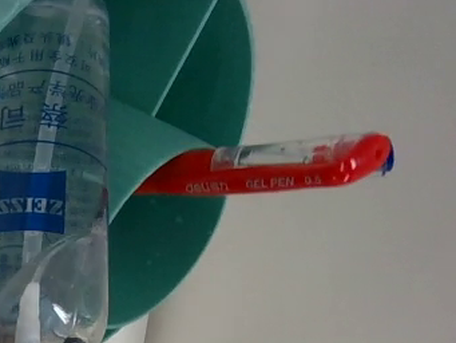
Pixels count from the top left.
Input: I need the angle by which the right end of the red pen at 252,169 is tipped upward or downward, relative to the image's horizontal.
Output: 6° up
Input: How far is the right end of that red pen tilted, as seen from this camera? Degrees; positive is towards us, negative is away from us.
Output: 24
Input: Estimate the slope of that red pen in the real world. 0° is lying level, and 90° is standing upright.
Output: 61°
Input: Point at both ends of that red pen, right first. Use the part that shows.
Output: 392,155 and 134,180
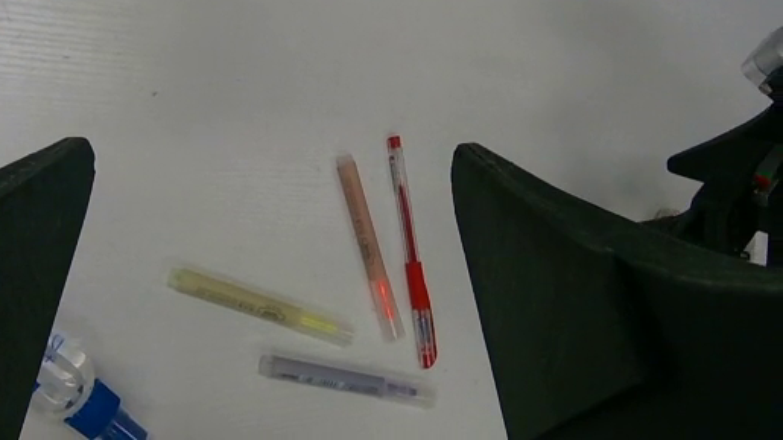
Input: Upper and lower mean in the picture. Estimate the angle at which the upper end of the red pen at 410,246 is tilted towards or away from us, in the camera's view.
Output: 5° towards
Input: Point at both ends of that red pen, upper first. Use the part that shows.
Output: 392,136 and 431,367
